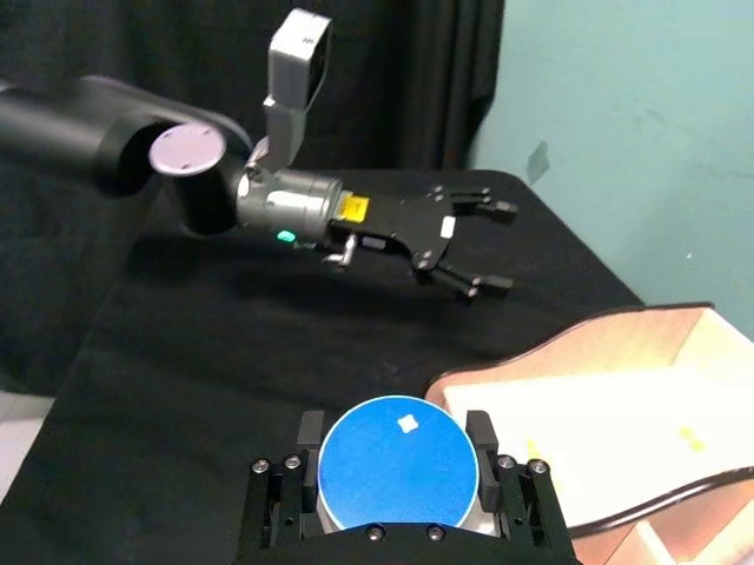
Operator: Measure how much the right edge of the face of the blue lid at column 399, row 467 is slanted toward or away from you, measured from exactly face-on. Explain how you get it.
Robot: Normal (right, down, forward): x=-0.04, y=-0.79, z=-0.62
Result: 0 degrees
